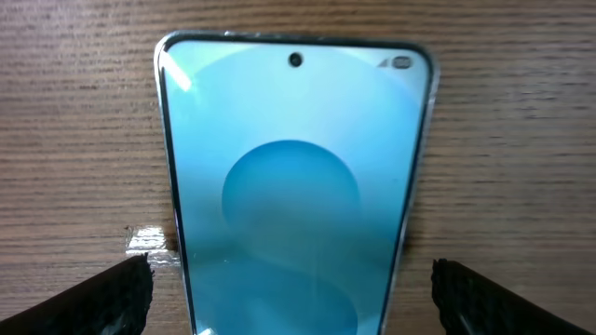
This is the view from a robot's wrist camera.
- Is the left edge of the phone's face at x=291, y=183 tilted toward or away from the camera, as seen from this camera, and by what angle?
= 2° away from the camera
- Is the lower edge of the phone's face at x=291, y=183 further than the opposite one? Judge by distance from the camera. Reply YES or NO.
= YES
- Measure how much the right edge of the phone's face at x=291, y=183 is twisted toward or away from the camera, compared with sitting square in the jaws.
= 0°
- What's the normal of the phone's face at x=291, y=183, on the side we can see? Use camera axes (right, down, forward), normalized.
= x=-0.01, y=0.36, z=-0.93
